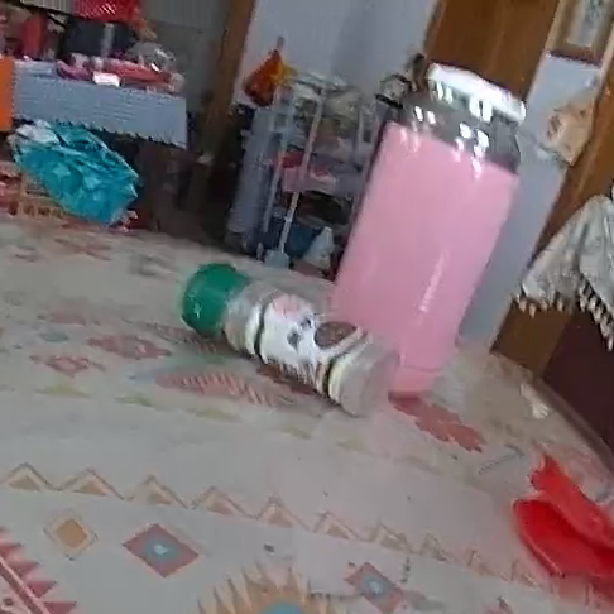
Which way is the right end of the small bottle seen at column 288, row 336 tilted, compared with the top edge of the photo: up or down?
Down.
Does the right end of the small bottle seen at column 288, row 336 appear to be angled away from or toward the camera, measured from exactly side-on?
Toward the camera.
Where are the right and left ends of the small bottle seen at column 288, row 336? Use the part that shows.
column 388, row 392 and column 185, row 286
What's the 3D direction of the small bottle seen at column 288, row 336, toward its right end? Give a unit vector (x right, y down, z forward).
[0.82, 0.41, -0.41]
